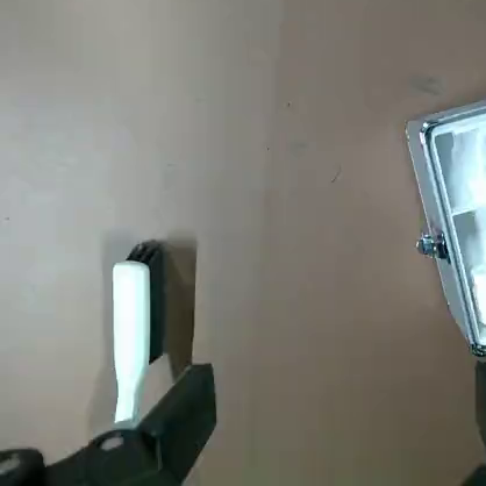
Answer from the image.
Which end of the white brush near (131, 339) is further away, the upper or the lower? Lower
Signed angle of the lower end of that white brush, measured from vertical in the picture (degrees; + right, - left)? -1
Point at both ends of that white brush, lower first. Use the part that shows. (130, 424) and (132, 260)
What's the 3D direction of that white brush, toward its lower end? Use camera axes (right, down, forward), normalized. [-0.04, 0.97, 0.23]
